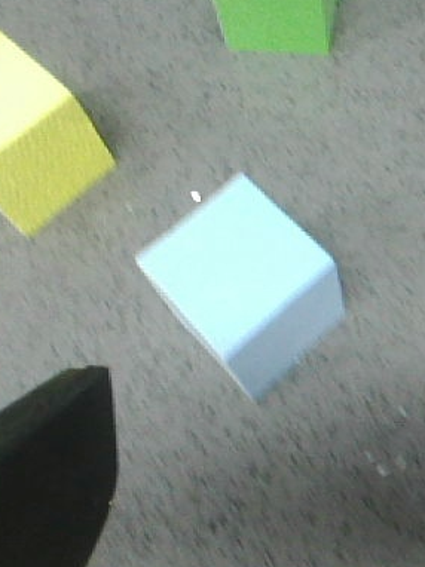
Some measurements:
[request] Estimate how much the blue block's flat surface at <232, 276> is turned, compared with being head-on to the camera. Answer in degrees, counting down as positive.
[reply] -26
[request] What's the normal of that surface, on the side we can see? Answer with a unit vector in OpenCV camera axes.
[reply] [-0.22, -0.42, -0.88]
